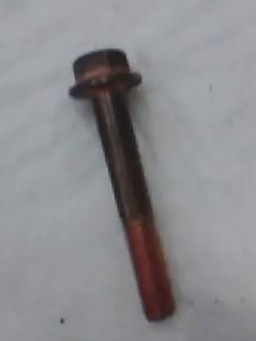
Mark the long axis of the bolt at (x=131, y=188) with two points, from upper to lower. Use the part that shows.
(x=97, y=50) and (x=162, y=320)

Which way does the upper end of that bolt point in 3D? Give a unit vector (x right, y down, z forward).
[-0.23, -0.97, 0.07]

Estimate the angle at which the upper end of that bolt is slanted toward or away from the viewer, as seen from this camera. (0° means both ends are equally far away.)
2° away from the viewer

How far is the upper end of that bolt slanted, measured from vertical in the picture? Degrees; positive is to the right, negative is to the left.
-14

